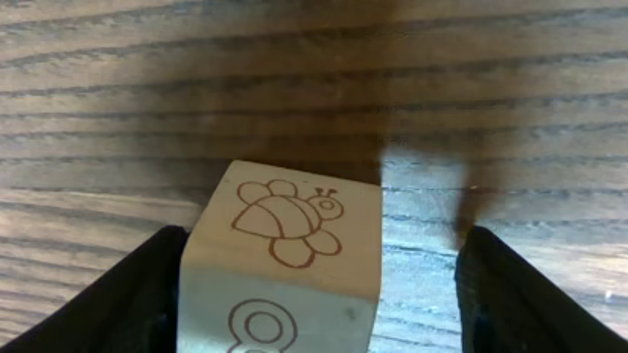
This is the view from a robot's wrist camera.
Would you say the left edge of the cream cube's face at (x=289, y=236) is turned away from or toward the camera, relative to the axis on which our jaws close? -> toward
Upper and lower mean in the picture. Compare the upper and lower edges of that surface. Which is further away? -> upper
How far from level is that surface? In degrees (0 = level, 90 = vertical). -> 86°
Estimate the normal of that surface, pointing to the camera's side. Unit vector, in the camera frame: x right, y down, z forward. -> [0.16, -0.80, -0.58]
